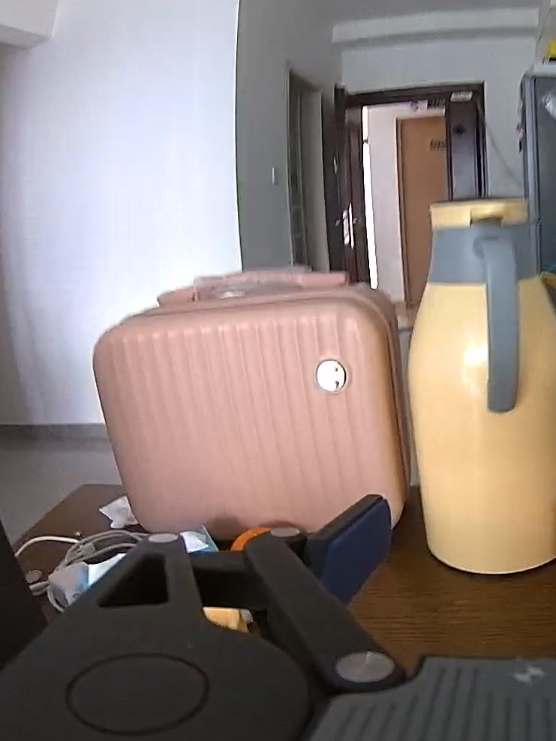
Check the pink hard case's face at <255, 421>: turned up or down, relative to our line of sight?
down
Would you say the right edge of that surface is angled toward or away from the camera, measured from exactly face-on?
toward
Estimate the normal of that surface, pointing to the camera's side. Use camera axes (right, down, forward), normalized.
(-0.27, 0.27, -0.92)
